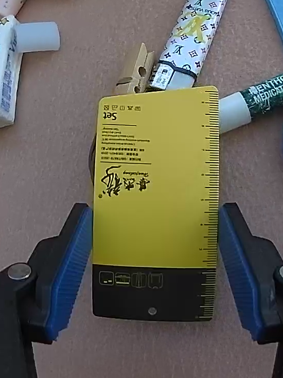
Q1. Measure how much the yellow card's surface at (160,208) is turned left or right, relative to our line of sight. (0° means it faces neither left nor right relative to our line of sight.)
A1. 1 degree left

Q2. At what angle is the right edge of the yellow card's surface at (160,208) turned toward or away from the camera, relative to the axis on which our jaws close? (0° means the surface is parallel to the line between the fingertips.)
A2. 2 degrees toward the camera

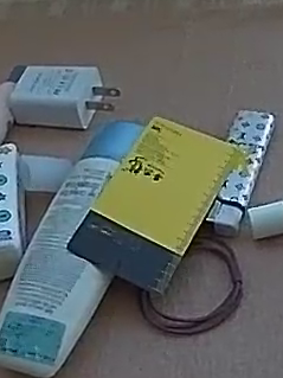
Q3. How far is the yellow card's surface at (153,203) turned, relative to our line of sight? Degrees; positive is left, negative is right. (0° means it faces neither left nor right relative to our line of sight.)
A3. -9

